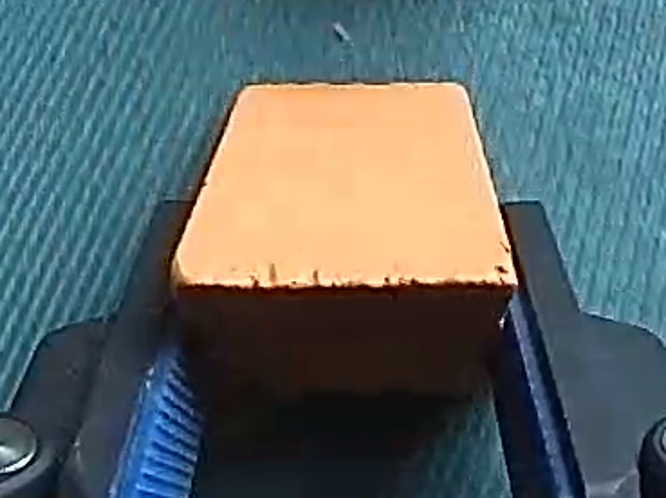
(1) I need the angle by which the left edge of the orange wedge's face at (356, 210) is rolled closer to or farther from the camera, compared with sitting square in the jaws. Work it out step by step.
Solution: Normal (right, down, forward): x=-0.06, y=-0.82, z=-0.57
Line between the fingertips: x=1.00, y=0.01, z=-0.02
Result: Farther from the camera by 3 degrees
